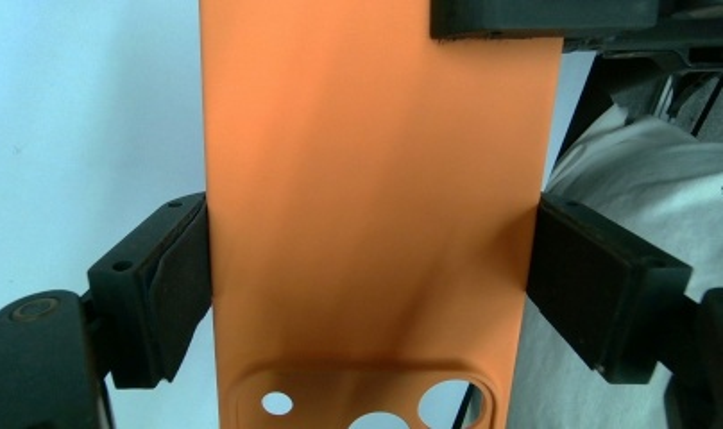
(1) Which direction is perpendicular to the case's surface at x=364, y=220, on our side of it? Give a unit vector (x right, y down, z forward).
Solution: (0.05, 0.24, -0.97)
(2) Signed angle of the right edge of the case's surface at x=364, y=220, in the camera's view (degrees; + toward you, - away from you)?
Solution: -4
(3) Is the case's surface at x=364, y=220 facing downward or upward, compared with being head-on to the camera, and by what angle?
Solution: downward by 15°
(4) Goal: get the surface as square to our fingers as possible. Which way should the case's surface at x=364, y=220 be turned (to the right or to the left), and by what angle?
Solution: turn it to the left by 1°
